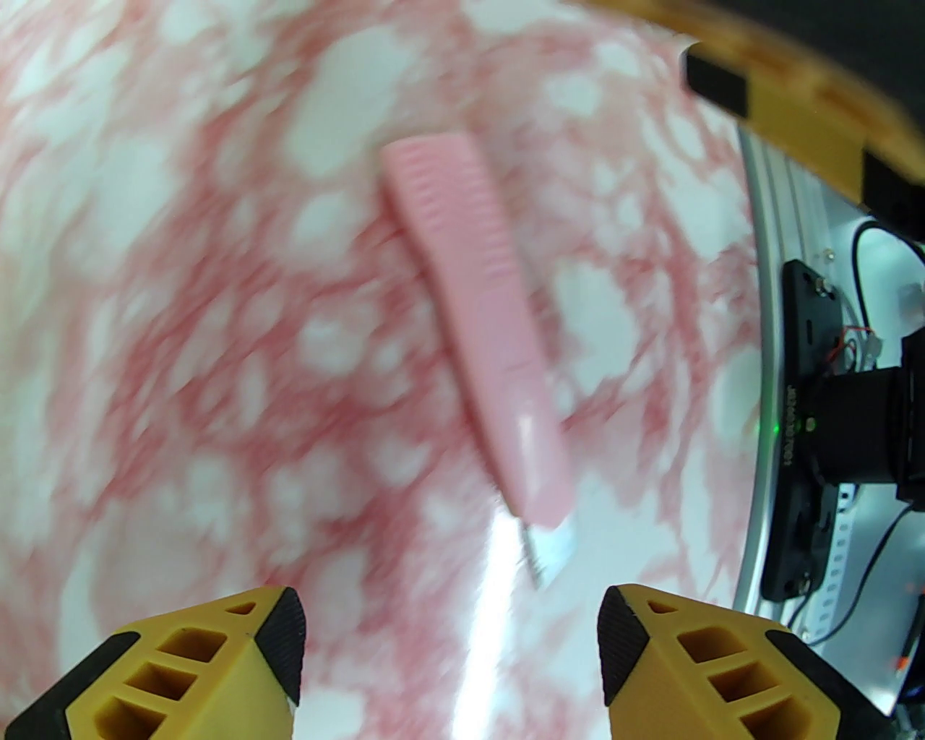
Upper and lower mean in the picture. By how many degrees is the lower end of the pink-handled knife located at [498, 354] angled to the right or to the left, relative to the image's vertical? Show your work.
Ends: lower [565, 579]; upper [423, 132]
Result: to the right by 18 degrees
